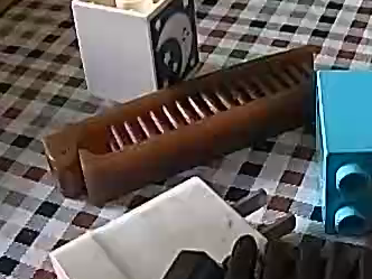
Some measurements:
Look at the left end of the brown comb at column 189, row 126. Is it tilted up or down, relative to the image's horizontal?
Down

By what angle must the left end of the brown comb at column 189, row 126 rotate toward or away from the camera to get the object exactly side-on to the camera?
Turn it away from the camera by 17 deg

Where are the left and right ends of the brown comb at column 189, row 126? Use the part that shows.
column 55, row 181 and column 324, row 71

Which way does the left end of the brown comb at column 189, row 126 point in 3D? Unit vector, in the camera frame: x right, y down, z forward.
(-0.89, 0.37, -0.27)

